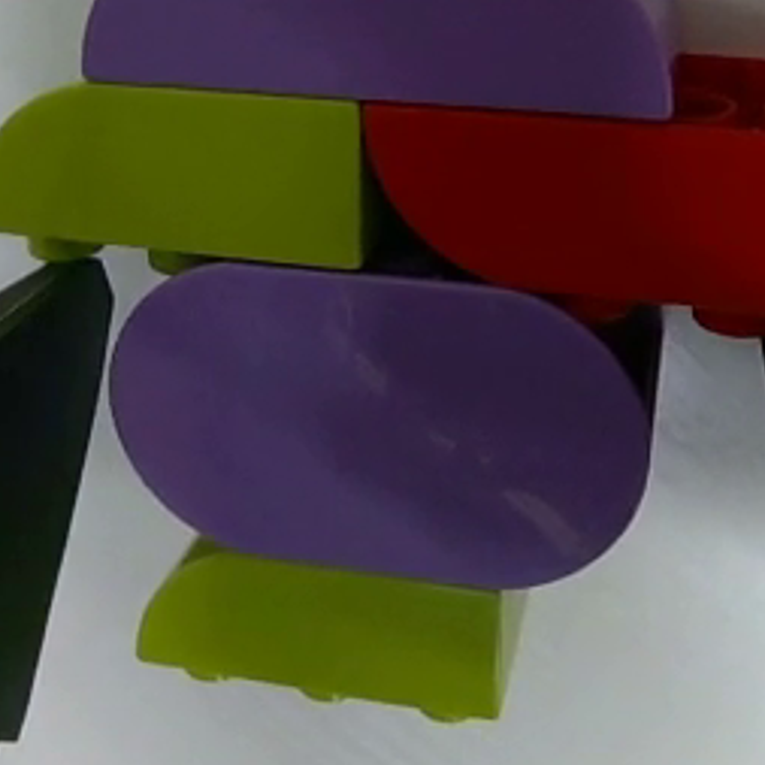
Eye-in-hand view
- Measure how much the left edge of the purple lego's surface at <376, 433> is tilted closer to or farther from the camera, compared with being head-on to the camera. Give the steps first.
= Normal (right, down, forward): [-0.27, 0.46, -0.85]
Result: 18 degrees farther.
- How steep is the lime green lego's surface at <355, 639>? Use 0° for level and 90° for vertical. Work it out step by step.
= Normal (right, down, forward): [-0.28, 0.47, -0.84]
Up: [-0.26, 0.48, -0.84]
Result: 1 degree.
